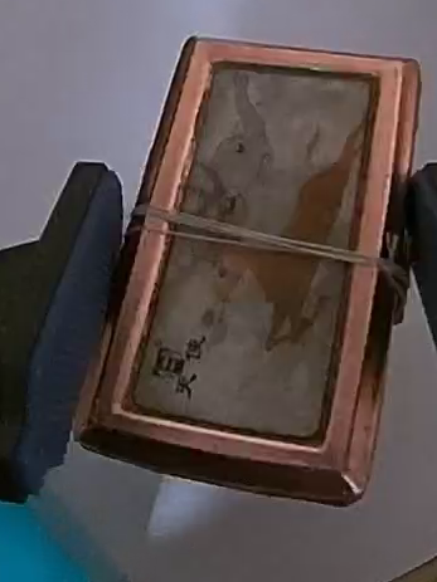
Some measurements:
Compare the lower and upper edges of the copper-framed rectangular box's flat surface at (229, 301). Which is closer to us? Lower.
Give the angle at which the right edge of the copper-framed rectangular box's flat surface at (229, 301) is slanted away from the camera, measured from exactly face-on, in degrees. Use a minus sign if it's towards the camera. -10
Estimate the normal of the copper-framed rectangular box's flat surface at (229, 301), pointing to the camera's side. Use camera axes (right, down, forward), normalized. (-0.19, -0.30, -0.94)
